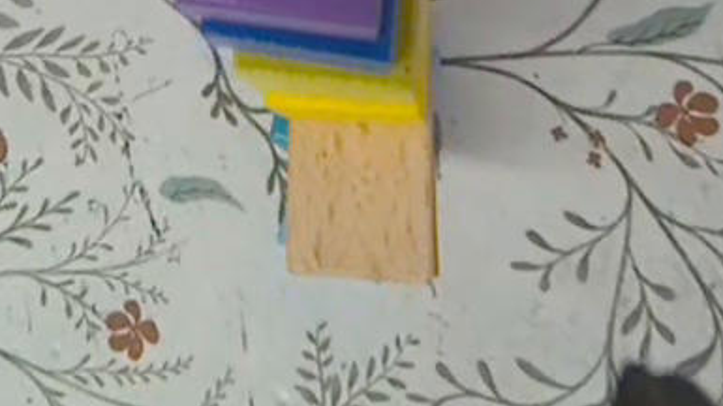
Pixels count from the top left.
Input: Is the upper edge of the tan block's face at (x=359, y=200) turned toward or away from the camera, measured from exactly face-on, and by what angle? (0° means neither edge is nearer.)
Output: away from the camera by 2 deg
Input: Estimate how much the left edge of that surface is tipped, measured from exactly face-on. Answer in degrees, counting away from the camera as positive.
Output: 7
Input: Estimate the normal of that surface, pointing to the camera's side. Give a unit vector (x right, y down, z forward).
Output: [-0.13, -0.03, -0.99]
